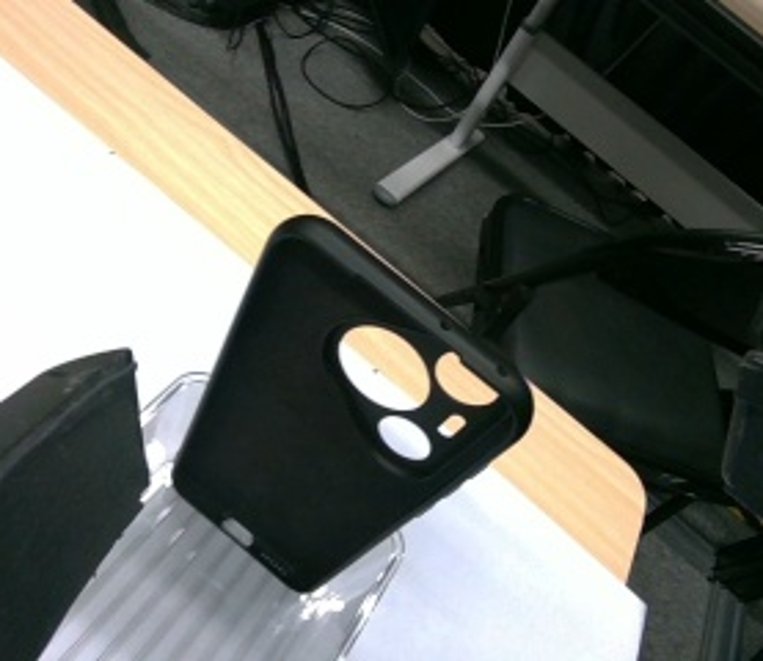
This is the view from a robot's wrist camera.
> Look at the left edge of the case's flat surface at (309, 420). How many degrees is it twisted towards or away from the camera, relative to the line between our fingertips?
away by 23 degrees
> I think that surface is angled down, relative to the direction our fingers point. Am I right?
yes
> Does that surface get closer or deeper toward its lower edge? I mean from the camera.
deeper
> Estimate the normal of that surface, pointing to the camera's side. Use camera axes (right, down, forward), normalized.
[-0.39, 0.58, -0.72]
